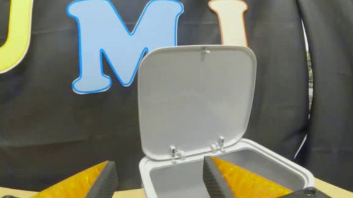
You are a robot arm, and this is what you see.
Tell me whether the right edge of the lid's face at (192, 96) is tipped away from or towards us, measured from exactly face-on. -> away
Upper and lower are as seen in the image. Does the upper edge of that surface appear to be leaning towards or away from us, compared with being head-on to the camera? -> towards
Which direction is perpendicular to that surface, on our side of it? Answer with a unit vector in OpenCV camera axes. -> (0.28, 0.27, -0.92)
